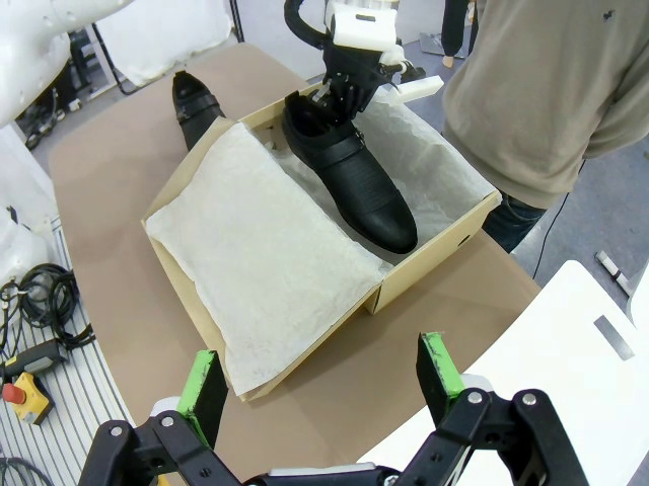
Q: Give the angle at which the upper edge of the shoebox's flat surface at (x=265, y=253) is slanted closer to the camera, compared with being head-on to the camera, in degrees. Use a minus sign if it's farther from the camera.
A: -8
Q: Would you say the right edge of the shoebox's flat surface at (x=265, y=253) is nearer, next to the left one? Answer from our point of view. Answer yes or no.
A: Yes.
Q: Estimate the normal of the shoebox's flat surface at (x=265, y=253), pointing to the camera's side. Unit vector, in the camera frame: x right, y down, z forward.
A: (-0.48, -0.13, -0.87)
